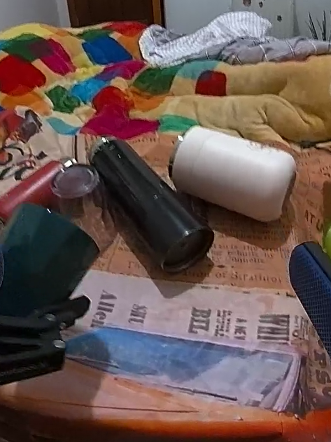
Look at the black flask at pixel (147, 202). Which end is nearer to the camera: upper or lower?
lower

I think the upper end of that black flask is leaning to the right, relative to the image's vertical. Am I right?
no

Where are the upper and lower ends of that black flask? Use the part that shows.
(98, 139) and (196, 263)

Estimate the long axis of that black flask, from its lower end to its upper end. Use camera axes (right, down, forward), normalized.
x=-0.52, y=-0.64, z=0.56

